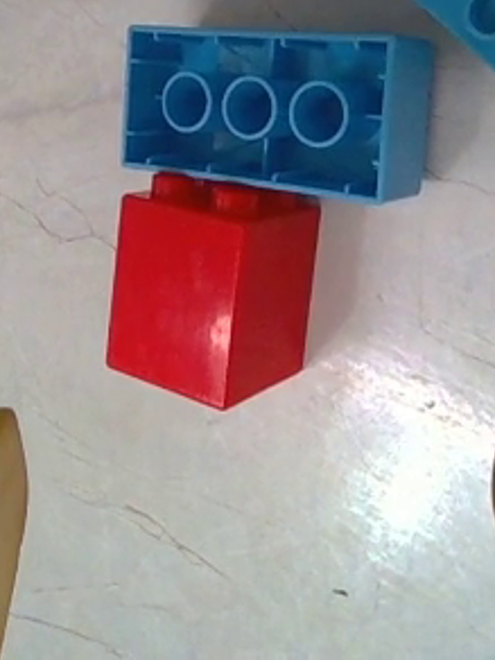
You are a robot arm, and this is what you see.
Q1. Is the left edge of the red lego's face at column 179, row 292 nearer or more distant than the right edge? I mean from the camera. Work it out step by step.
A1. Normal (right, down, forward): x=-0.54, y=0.20, z=-0.82
Result: More distant

